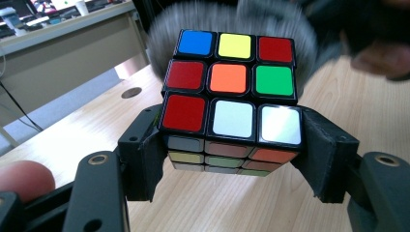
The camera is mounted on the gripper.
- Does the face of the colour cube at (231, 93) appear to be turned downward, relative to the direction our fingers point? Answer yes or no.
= no
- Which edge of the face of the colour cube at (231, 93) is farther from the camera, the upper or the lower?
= upper
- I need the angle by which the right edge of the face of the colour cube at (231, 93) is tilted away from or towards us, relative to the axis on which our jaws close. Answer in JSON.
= {"direction": "towards", "degrees": 1}
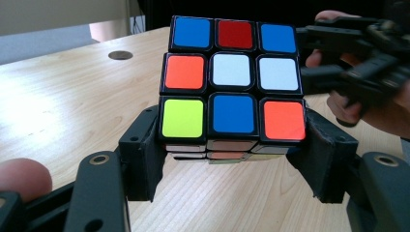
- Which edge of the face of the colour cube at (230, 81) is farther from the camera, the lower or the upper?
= upper
